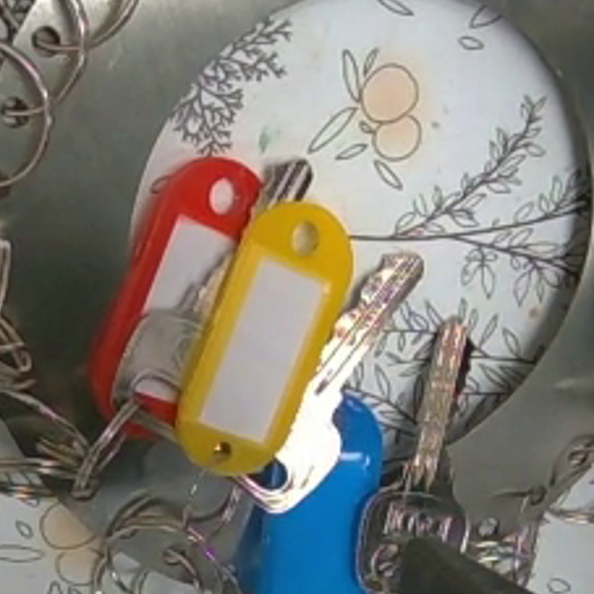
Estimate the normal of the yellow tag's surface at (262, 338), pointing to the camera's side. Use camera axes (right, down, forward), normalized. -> (0.49, 0.13, -0.86)
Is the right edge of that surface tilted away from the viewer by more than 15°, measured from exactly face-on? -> Yes
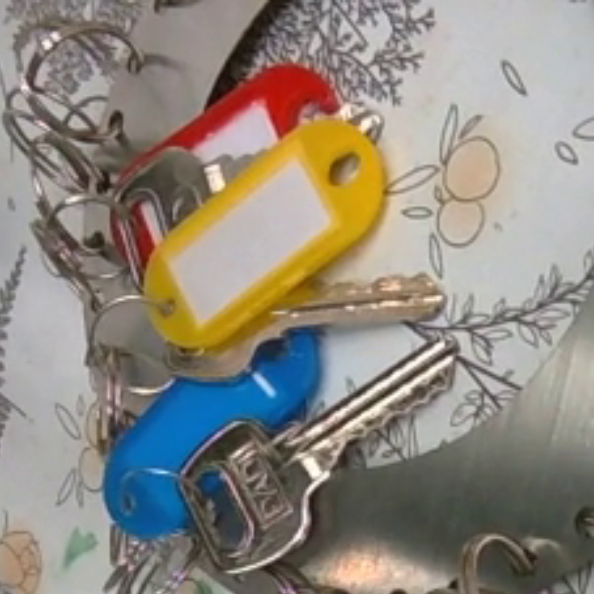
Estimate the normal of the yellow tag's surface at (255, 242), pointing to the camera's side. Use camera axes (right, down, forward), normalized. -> (-0.46, -0.26, -0.85)
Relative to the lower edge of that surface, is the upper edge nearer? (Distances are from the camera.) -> No
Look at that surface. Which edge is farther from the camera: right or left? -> The left edge
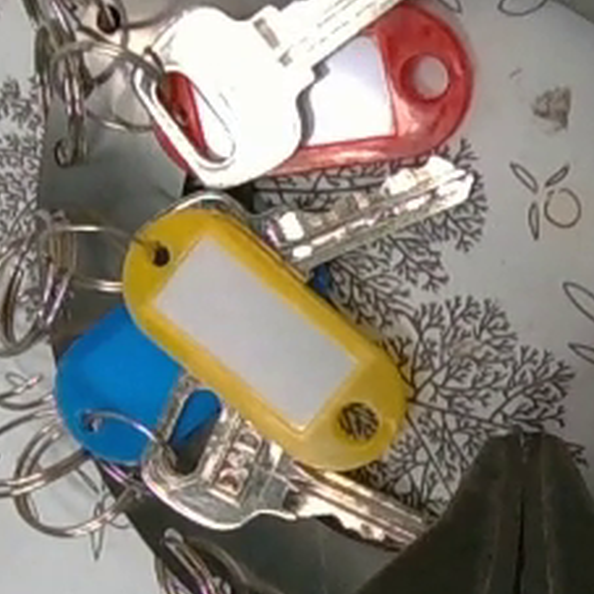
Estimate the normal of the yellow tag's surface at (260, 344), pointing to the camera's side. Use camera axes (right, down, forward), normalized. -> (-0.29, 0.15, -0.94)
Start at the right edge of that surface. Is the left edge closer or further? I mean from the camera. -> Further
